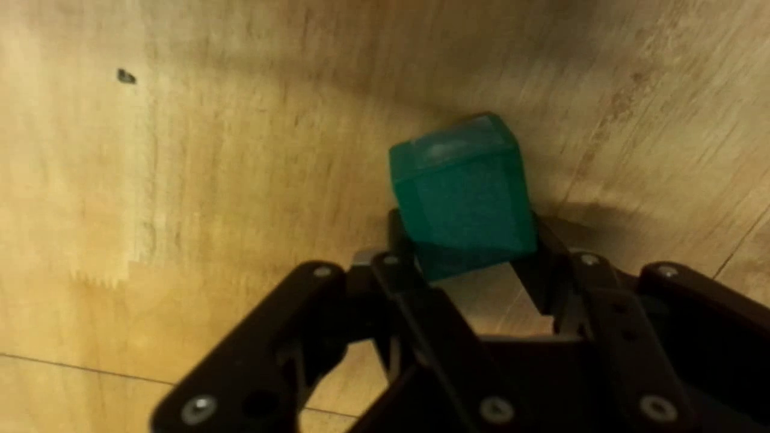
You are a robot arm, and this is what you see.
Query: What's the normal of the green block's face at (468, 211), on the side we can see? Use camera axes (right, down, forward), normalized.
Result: (-0.06, 0.38, -0.92)
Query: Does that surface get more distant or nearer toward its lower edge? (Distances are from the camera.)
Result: More distant.
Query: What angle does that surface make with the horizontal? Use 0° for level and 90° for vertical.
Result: 4°.
